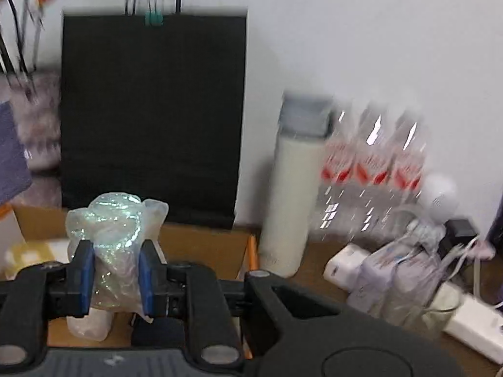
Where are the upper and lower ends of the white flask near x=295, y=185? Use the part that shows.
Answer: x=307, y=93 and x=274, y=275
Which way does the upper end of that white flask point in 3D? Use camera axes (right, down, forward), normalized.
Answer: [0.13, -0.91, -0.40]
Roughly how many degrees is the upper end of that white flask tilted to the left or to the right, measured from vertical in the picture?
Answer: To the right by 10°.
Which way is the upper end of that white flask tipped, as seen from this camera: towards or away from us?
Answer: Towards us.
